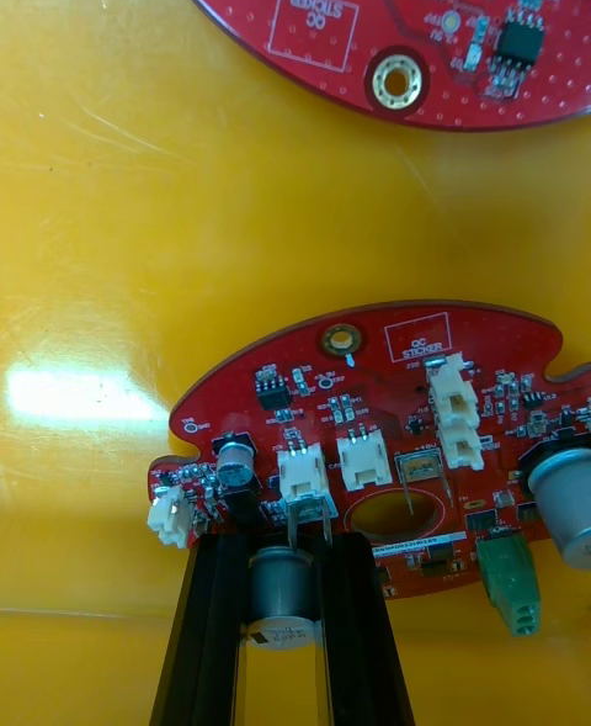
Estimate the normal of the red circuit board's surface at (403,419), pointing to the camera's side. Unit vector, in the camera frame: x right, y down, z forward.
x=0.03, y=0.65, z=-0.76
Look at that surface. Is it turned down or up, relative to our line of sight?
down
